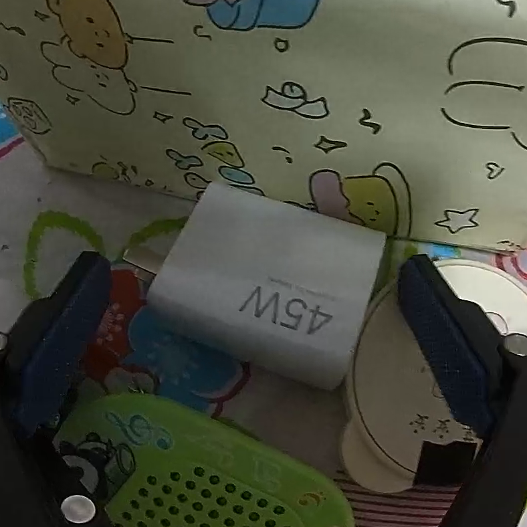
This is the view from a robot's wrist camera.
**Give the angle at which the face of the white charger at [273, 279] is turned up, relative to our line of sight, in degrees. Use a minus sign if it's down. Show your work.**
Normal (right, down, forward): x=-0.01, y=-0.41, z=-0.91
Result: 22

